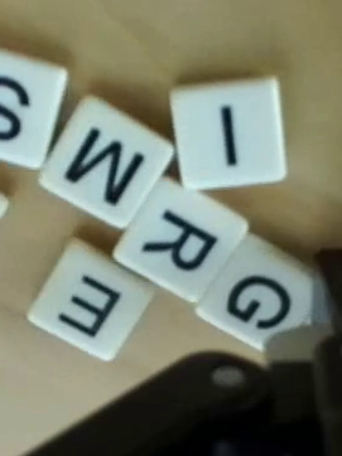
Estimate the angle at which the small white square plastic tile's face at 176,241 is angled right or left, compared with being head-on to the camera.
1 degree left
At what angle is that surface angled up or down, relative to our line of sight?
26 degrees down
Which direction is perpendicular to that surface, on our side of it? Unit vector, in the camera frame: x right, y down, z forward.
[-0.01, 0.42, -0.91]
